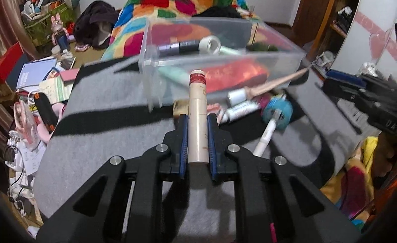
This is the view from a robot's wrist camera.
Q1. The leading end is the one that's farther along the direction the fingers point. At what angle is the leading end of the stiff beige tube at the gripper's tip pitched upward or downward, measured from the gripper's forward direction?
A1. Upward by 29°.

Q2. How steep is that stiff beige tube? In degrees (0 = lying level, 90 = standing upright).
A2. 5°.

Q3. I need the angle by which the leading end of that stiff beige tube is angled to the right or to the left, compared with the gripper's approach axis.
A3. 0°.

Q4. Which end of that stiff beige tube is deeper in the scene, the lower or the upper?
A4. The upper end.

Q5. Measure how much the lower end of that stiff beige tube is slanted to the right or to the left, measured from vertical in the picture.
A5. 0°.

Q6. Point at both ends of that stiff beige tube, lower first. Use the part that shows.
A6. [198, 164] and [197, 69]

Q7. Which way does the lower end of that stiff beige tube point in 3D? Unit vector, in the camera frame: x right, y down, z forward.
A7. [0.01, 0.86, -0.50]

